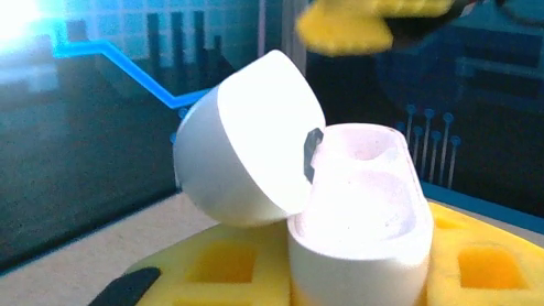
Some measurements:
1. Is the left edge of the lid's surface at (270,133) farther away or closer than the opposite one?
closer
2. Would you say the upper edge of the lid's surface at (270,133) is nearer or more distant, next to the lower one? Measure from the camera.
more distant
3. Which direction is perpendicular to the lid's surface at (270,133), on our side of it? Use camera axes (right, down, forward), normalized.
[0.70, -0.51, -0.49]
